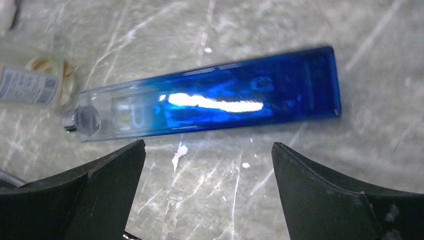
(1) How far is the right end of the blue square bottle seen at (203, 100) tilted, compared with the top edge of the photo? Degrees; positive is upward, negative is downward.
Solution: 7
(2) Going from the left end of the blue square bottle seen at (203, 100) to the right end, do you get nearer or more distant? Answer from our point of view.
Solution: Nearer
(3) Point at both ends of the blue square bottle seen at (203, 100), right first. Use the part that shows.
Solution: (339, 83) and (61, 117)
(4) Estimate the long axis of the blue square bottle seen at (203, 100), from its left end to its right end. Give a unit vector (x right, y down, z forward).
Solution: [0.94, -0.08, -0.33]
